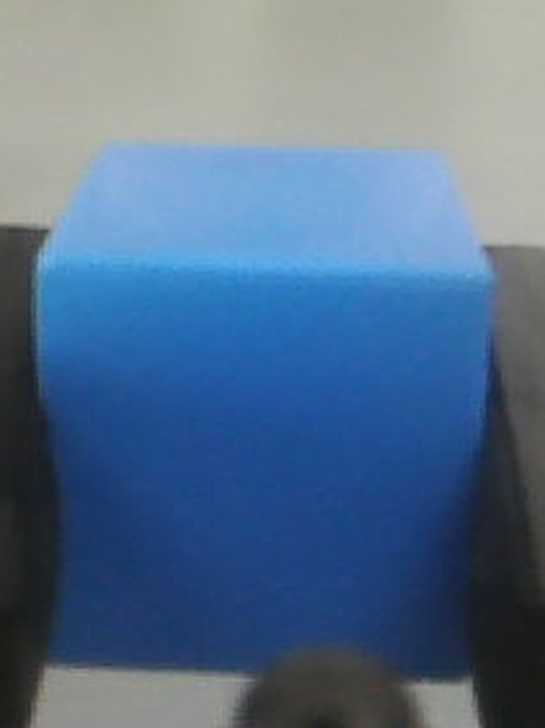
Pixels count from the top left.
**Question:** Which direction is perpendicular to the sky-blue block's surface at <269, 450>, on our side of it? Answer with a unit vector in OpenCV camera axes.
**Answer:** [-0.06, 0.50, -0.87]

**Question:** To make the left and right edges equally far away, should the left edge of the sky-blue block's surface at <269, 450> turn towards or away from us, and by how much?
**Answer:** turn it towards us by 4 degrees

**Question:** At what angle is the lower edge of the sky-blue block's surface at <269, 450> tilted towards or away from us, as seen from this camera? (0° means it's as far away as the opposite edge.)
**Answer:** away by 34 degrees

